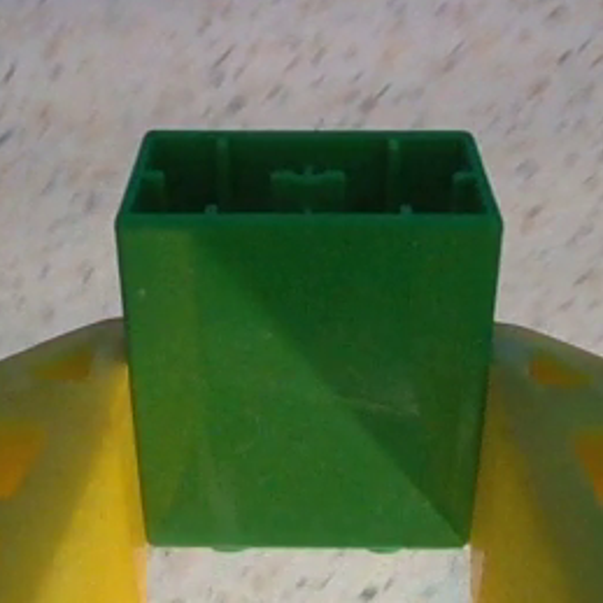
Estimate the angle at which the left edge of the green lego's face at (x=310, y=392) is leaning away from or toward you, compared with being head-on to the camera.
toward me by 1 degree
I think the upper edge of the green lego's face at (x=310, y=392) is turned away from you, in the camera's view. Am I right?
no
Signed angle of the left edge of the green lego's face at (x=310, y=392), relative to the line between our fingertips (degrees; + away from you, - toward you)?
-1
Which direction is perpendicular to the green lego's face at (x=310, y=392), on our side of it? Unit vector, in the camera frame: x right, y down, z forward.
x=0.00, y=0.56, z=-0.83
